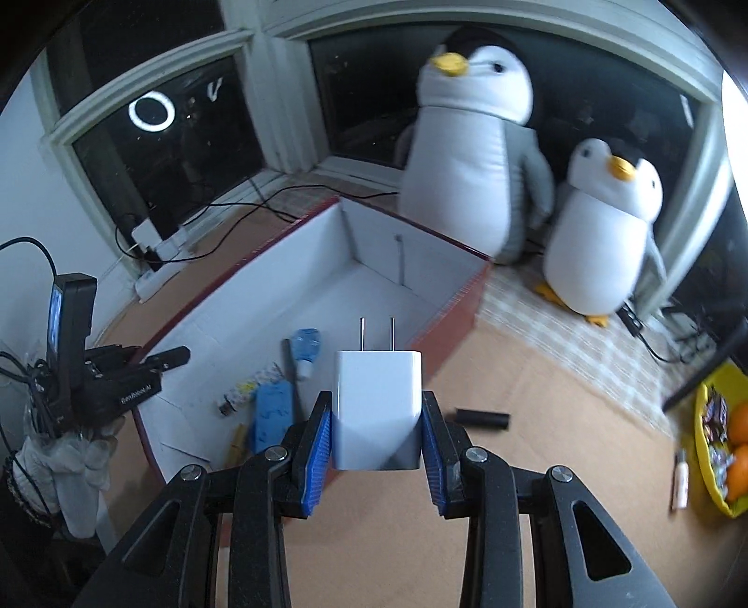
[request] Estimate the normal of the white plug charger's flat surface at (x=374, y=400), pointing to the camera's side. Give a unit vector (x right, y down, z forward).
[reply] (-0.01, -0.32, -0.95)
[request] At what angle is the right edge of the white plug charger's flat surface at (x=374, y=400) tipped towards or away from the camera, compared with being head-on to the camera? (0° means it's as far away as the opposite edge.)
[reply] 0 degrees
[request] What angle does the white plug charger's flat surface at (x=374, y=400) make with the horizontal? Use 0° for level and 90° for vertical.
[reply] 21 degrees
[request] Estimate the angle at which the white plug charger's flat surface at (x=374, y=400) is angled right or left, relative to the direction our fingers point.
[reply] 0 degrees
